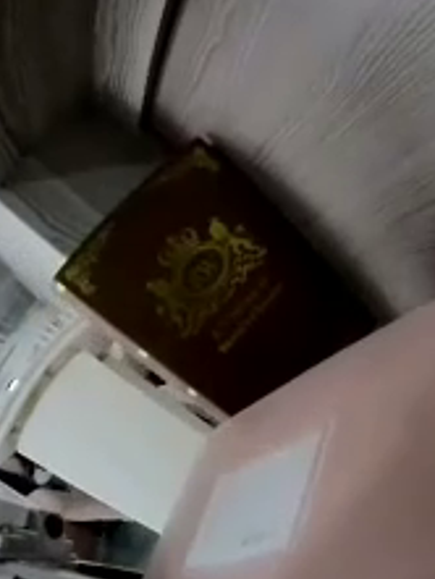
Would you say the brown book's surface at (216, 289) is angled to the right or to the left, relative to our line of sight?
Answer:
right
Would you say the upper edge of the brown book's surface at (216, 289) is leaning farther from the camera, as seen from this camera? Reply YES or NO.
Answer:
YES
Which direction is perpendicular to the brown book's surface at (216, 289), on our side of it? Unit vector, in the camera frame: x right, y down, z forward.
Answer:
[0.17, -0.18, -0.97]
